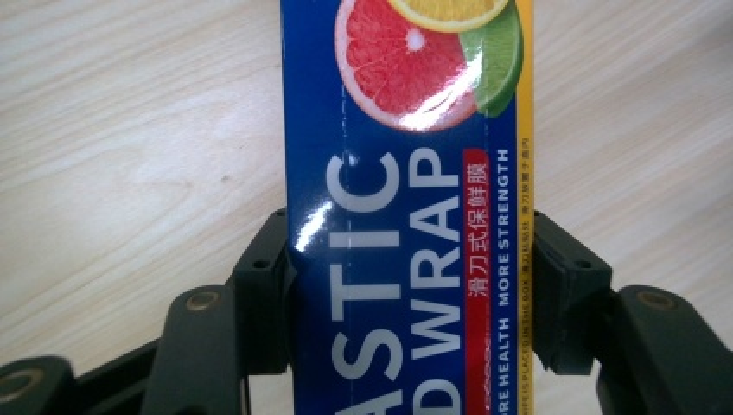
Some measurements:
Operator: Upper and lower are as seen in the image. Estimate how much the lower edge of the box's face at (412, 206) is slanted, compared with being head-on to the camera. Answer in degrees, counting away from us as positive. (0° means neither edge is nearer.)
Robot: 1
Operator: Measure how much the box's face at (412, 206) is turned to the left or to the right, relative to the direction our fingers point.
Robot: 3° right.
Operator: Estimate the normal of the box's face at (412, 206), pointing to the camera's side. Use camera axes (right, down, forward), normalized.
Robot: (0.04, 0.01, -1.00)
